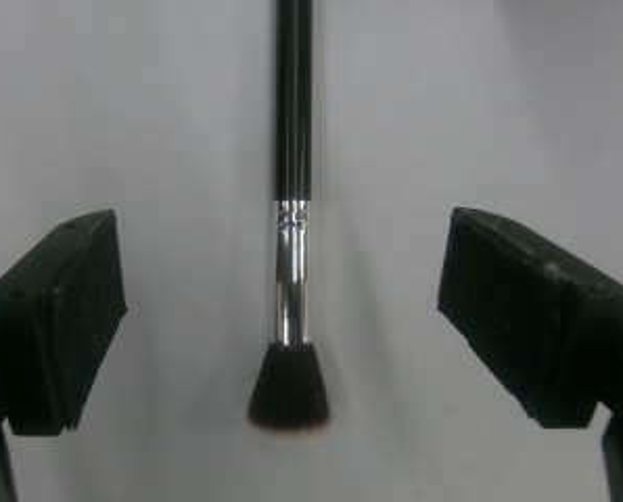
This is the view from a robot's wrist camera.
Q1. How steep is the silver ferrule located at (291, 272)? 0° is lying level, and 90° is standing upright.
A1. 7 degrees

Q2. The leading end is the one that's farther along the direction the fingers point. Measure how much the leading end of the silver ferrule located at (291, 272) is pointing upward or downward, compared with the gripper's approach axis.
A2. 67 degrees upward

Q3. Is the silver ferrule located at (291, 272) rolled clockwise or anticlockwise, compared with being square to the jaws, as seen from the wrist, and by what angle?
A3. 2 degrees clockwise

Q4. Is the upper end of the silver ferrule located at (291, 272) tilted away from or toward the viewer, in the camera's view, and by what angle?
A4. 2 degrees away from the viewer

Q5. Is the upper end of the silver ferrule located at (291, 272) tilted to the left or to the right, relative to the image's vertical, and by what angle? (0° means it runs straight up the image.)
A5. 1 degree to the right

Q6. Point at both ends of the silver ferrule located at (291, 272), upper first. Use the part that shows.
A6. (293, 201) and (290, 343)

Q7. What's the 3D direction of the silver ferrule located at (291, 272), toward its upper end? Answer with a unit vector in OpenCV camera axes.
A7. (0.02, -1.00, 0.09)

